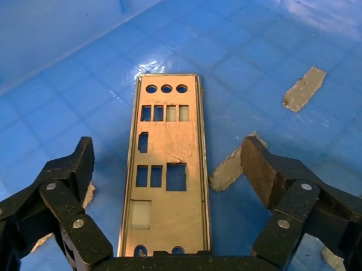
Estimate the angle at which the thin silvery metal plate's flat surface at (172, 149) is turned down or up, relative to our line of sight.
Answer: 29° up
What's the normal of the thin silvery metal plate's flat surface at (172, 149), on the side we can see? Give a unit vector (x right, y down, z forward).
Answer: [0.01, -0.53, -0.85]
